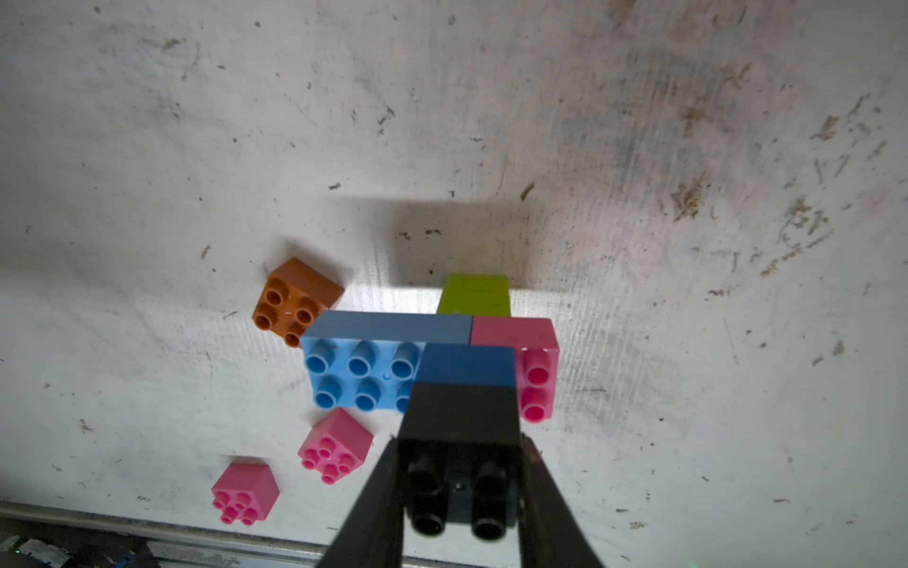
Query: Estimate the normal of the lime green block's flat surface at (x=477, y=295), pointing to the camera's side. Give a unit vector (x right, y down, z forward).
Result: [-0.02, -0.86, -0.51]
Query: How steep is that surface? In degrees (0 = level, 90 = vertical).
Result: 84 degrees.
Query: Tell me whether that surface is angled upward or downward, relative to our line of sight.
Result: Upward.
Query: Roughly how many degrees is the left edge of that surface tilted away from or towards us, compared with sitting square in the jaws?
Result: Away from us by 1 degree.
